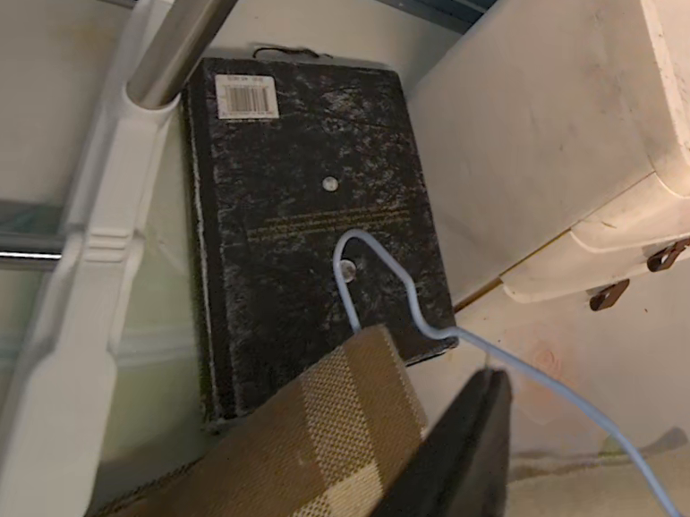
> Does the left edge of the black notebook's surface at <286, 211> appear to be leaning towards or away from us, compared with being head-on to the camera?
towards
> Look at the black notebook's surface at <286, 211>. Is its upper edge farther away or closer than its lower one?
farther away
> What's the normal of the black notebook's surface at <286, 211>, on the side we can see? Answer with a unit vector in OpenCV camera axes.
x=0.41, y=-0.31, z=-0.86
